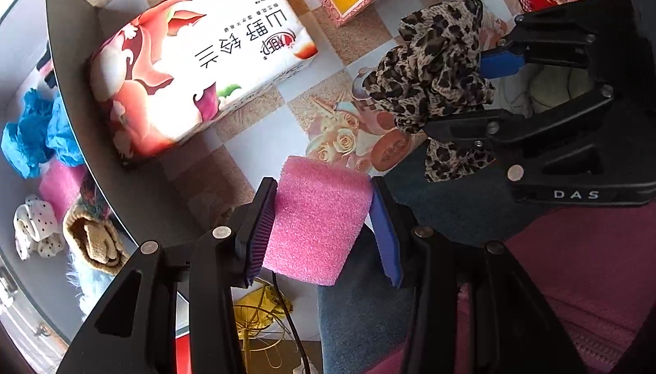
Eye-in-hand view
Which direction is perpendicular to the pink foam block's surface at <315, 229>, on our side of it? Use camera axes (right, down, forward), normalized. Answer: [-0.06, 0.44, -0.90]
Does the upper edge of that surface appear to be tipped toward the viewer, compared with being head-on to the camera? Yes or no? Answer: yes
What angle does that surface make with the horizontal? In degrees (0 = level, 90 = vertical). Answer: 23°
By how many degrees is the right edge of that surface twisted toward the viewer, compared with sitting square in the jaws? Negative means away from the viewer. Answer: 5
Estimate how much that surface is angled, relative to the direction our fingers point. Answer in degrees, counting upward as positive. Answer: 4
